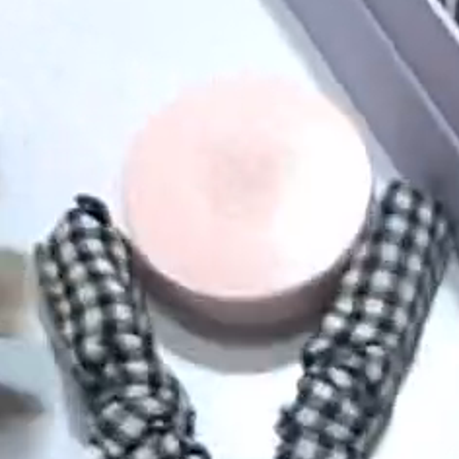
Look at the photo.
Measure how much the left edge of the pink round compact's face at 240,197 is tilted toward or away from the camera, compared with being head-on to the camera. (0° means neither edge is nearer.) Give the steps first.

Normal (right, down, forward): [-0.09, -0.49, -0.87]
Result: away by 5 degrees

